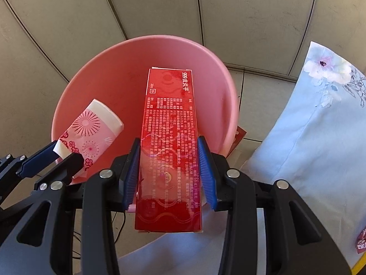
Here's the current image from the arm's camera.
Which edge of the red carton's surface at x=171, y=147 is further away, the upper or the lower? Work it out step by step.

Normal (right, down, forward): [0.14, -0.41, -0.90]
Result: upper

